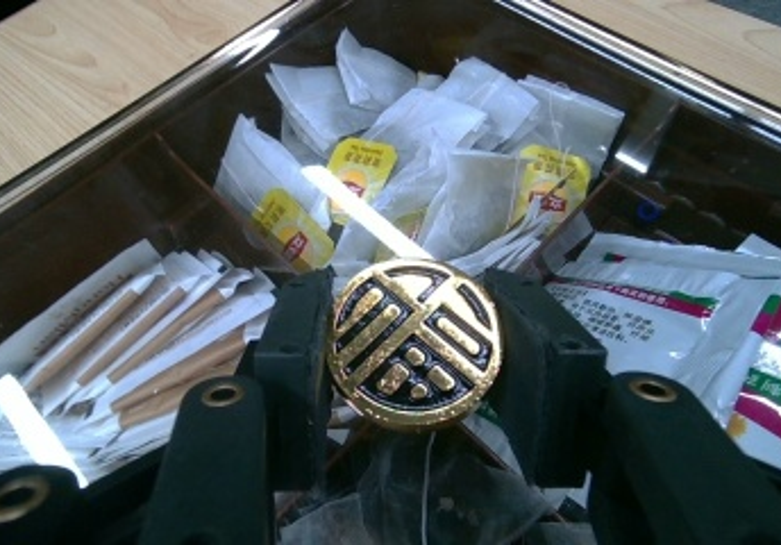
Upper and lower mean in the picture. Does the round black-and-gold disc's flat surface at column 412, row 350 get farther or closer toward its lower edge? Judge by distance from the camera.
Closer

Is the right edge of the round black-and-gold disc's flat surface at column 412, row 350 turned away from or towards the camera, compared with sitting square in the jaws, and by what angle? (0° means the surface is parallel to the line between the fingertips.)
Towards by 6 degrees

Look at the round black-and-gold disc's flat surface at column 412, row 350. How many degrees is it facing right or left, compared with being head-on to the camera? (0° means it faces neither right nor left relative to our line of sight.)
0 degrees

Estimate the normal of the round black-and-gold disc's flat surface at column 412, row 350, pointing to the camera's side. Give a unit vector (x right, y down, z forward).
[-0.04, -0.42, -0.91]

